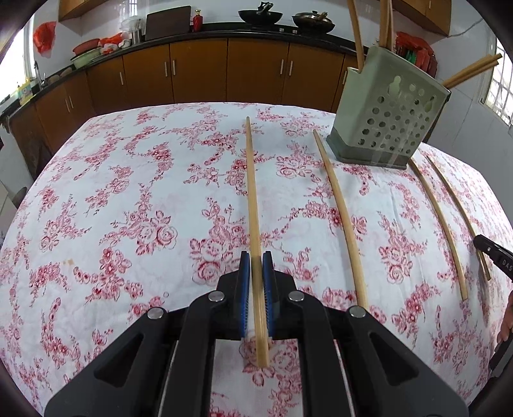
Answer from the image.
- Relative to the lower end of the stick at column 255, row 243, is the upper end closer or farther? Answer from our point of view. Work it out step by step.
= Ends: upper column 247, row 116; lower column 263, row 367
Axis, lower to upper (right, down, forward): [-0.06, -0.78, 0.62]
Result: Farther.
